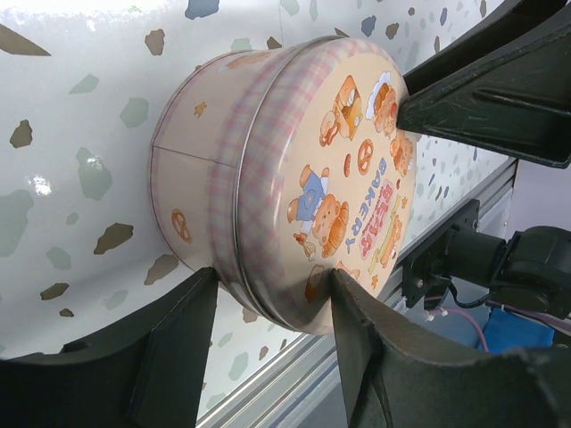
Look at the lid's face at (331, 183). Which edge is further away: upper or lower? Lower.
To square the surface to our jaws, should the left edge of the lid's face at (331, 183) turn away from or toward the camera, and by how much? Turn it away from the camera by 48°.
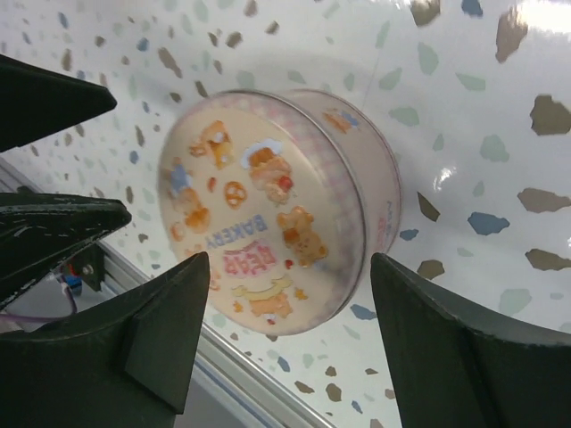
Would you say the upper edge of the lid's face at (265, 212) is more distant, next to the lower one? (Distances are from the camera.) No.
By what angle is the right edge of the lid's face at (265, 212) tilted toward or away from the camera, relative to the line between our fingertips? Toward by 33°.
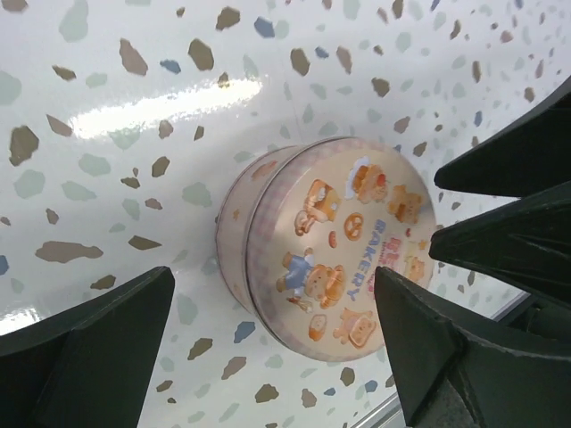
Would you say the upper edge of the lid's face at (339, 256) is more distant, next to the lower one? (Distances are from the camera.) No.
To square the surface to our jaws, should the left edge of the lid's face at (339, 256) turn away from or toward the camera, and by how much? Turn it away from the camera by 27°.
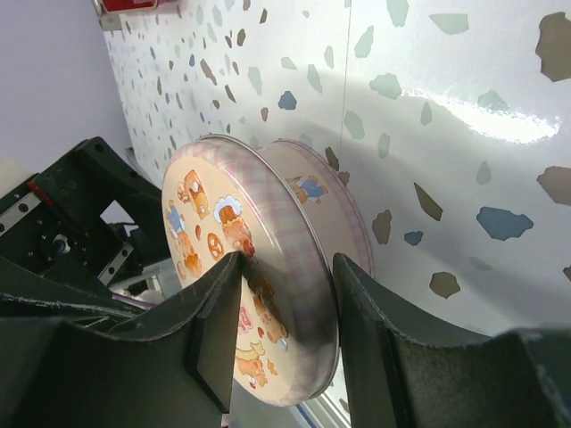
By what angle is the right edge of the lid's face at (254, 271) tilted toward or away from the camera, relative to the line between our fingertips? Toward by 47°.
